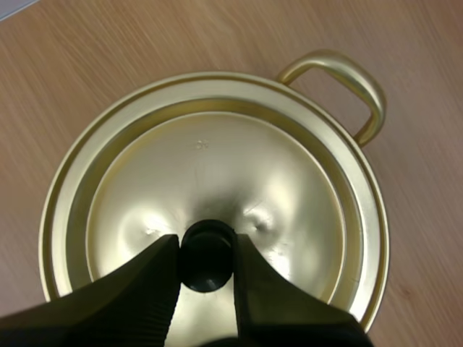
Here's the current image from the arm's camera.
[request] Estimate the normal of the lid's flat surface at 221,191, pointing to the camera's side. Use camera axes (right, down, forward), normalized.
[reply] [-0.04, 0.10, -0.99]
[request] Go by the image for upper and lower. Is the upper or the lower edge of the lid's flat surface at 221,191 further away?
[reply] The lower edge.
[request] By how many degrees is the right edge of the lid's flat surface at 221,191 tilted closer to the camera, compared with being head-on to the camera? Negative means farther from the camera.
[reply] 4
